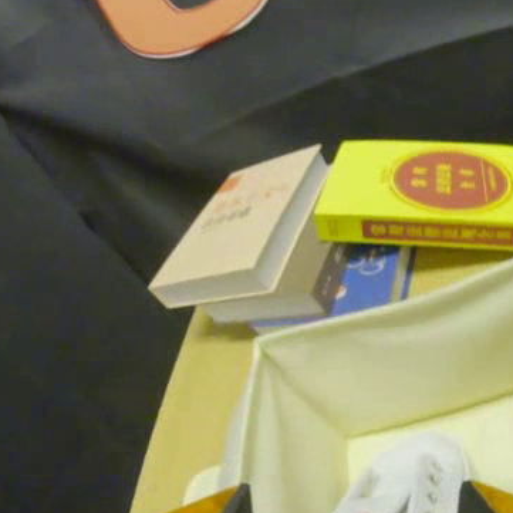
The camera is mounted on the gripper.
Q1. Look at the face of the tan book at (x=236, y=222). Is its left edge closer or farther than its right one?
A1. farther

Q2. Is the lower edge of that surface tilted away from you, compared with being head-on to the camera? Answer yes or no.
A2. no

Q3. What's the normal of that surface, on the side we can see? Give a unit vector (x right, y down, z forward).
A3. (-0.53, -0.70, -0.48)

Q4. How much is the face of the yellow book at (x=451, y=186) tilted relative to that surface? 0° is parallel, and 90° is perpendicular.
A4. 20°

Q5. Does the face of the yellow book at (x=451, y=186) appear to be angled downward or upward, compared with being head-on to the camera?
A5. upward

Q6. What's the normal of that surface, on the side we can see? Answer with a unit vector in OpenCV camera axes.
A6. (-0.27, -0.66, -0.70)

